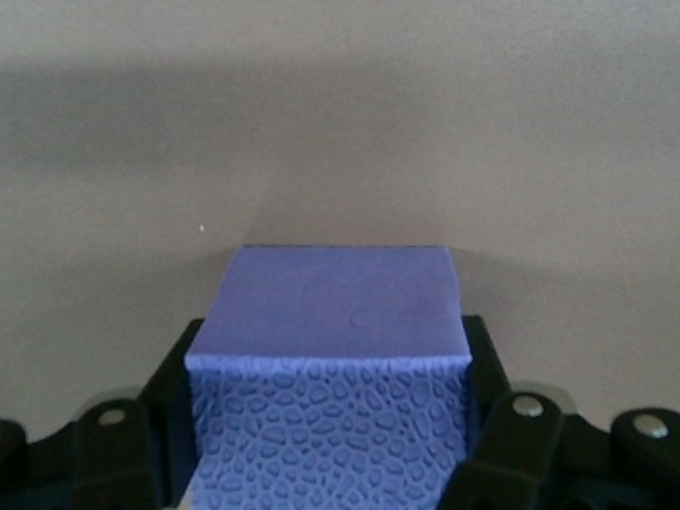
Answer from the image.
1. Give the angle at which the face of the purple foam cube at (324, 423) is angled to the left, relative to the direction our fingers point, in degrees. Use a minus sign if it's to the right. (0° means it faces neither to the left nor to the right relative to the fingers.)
-1
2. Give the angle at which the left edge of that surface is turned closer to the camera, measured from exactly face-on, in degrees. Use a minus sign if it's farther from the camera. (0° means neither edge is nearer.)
-3
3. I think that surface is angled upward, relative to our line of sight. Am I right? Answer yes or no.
No
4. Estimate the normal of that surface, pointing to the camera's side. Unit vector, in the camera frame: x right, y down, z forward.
(-0.03, 0.32, -0.95)
